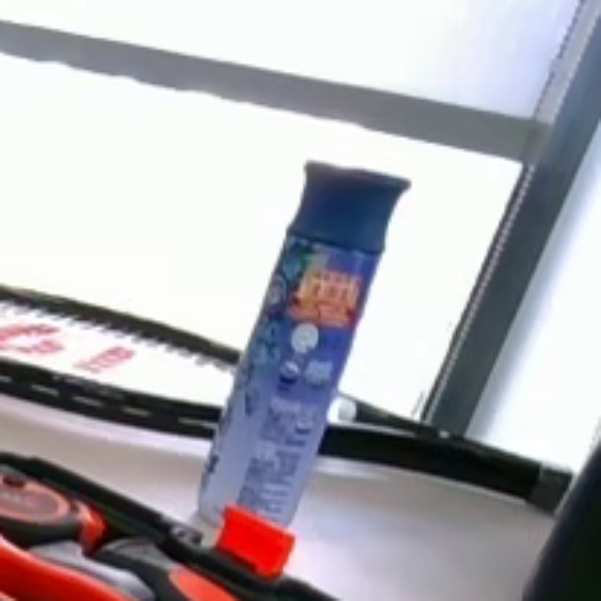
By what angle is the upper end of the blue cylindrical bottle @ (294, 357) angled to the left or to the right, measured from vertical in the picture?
to the right by 18 degrees
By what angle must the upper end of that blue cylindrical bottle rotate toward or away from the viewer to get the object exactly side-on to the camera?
turn it away from the viewer by 6 degrees
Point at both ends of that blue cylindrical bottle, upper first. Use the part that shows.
(355, 169) and (238, 528)
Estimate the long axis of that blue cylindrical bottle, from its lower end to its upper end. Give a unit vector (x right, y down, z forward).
x=0.27, y=-0.96, z=-0.06
